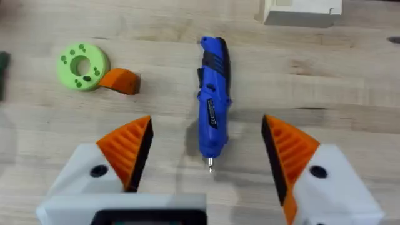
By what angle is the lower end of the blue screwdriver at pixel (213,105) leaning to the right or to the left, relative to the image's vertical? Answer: 3° left
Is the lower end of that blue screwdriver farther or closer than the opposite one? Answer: Closer
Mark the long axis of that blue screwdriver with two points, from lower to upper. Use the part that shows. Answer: (209,172) and (217,37)
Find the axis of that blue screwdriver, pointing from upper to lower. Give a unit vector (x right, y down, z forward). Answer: x=-0.07, y=0.99, z=-0.11
